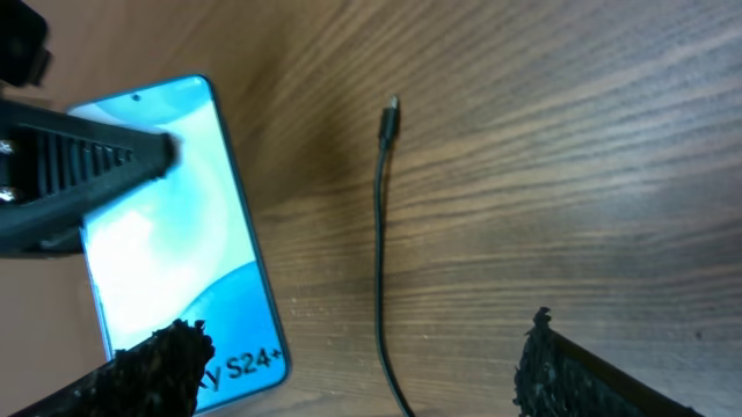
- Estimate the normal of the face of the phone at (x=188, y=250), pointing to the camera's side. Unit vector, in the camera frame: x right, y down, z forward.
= x=0.06, y=-0.15, z=-0.99
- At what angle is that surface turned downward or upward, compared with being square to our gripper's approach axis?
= 33° upward.
